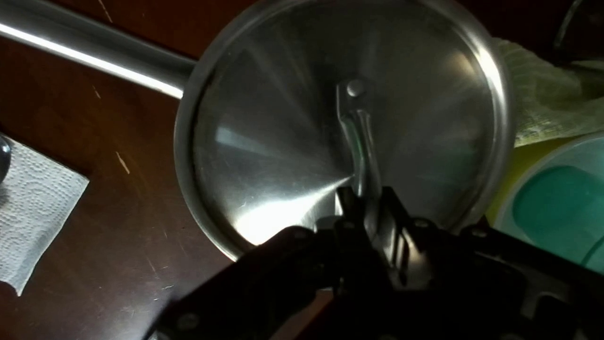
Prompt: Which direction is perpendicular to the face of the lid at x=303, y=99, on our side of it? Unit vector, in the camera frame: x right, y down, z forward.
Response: x=0.06, y=0.32, z=-0.95

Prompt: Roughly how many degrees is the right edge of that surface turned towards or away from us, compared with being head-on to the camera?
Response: 4° away from us

